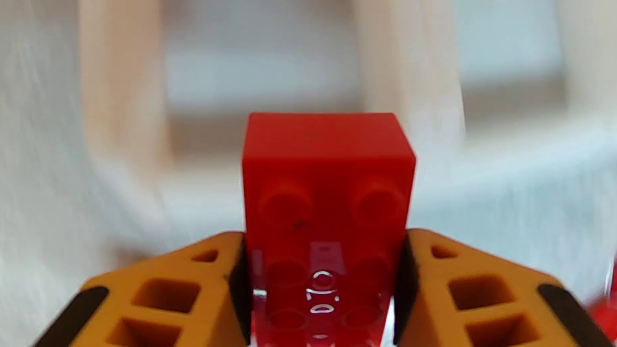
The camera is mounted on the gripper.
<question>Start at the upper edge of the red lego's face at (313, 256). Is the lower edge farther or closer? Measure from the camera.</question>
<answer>farther</answer>
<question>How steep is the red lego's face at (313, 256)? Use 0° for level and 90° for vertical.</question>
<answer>16 deg</answer>
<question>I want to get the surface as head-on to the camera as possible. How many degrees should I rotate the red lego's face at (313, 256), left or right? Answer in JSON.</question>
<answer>{"turn": "left", "degrees": 1}</answer>
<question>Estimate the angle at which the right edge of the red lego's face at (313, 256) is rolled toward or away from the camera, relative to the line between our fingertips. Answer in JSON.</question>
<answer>{"direction": "toward", "degrees": 2}</answer>
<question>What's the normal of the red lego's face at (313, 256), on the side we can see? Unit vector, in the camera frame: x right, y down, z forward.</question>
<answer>(0.01, 0.46, -0.89)</answer>
